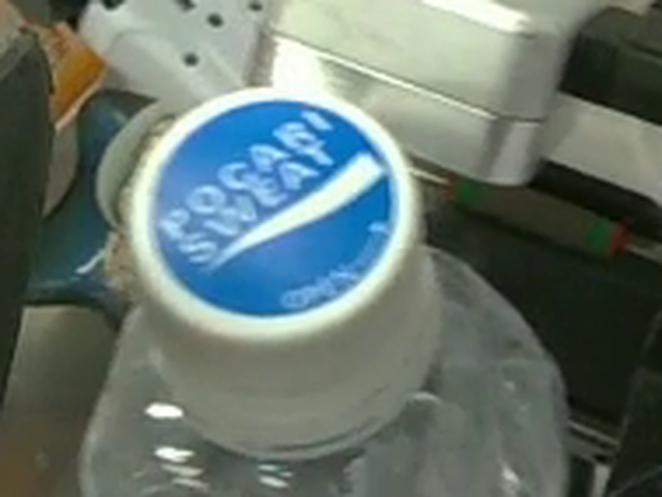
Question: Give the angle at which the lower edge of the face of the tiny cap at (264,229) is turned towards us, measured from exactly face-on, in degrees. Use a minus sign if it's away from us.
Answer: 27

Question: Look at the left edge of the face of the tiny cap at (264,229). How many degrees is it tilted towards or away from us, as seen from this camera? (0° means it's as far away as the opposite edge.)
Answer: away by 6°

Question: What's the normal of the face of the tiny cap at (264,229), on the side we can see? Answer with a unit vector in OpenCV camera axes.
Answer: x=-0.06, y=-0.43, z=-0.90

